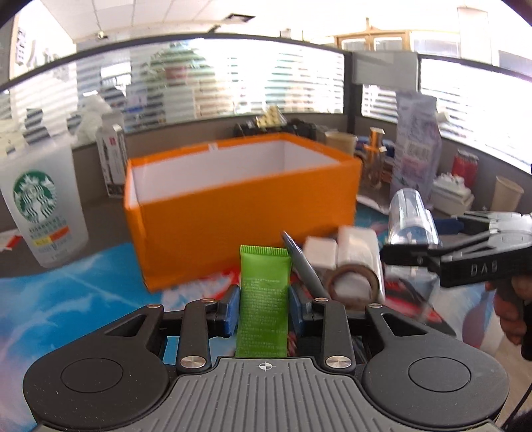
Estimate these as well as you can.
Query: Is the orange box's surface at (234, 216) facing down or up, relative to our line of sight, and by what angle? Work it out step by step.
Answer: Normal (right, down, forward): x=0.47, y=0.39, z=-0.79
Result: 25 deg down.
